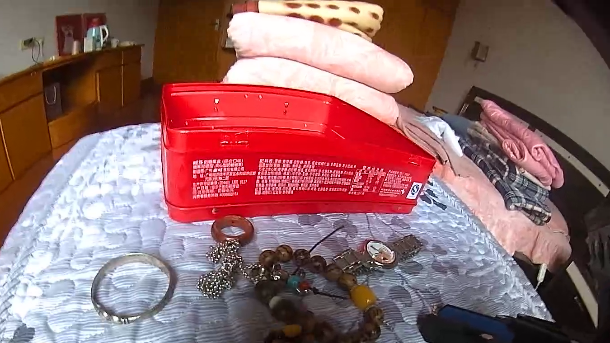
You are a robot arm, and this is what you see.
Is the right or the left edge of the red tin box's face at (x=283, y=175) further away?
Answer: Right.
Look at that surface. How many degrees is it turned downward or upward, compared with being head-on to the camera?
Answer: Down by 30°.
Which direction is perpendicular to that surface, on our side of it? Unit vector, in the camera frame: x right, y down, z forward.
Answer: (0.41, 0.46, -0.79)
